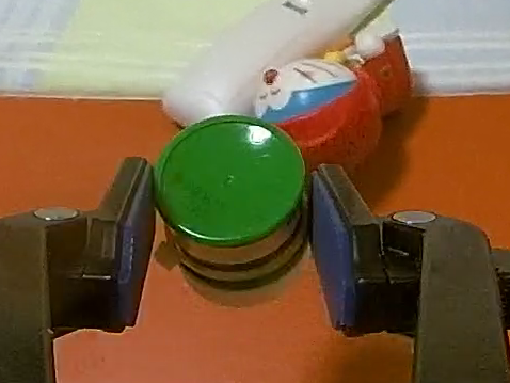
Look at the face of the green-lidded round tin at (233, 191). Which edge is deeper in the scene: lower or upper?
the upper edge
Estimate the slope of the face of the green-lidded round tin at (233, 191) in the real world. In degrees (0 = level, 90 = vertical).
2°
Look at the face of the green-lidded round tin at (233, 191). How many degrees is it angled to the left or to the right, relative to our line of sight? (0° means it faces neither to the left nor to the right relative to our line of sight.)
to the left by 8°
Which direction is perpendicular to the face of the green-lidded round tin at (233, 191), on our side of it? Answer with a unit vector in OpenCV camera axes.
(-0.10, -0.56, -0.82)
